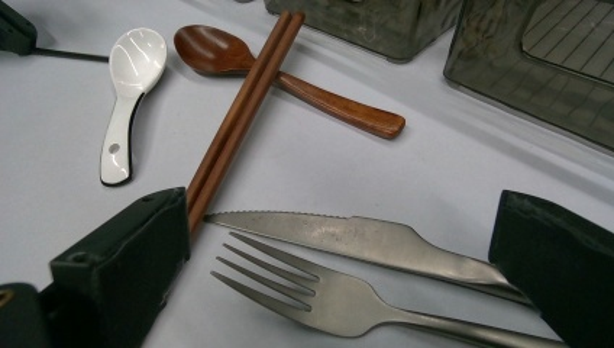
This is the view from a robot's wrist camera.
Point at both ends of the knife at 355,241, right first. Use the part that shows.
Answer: 533,283 and 208,206
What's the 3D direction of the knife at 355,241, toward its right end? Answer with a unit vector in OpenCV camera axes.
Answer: [0.94, 0.17, -0.29]
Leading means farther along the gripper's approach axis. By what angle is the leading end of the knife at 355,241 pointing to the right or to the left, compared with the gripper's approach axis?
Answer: to the left by 70°
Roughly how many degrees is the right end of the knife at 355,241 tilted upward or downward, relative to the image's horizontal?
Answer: downward by 13°
